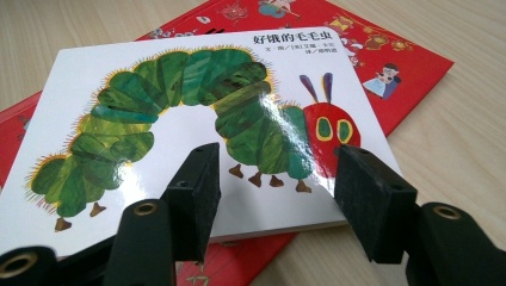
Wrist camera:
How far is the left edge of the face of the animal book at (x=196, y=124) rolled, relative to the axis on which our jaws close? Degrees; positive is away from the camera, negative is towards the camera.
1

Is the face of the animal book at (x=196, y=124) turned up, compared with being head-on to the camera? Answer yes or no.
Yes.

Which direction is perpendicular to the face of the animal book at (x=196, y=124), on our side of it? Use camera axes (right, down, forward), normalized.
x=-0.01, y=-0.51, z=-0.86

